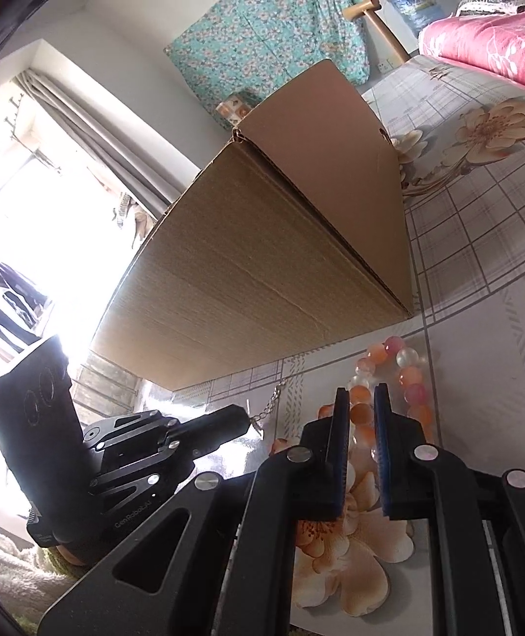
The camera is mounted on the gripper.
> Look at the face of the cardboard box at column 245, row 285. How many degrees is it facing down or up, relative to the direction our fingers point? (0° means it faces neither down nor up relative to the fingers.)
44° down
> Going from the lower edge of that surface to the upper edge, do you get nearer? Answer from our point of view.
yes
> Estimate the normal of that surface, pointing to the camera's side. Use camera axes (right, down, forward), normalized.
x=-0.18, y=0.84, z=-0.50
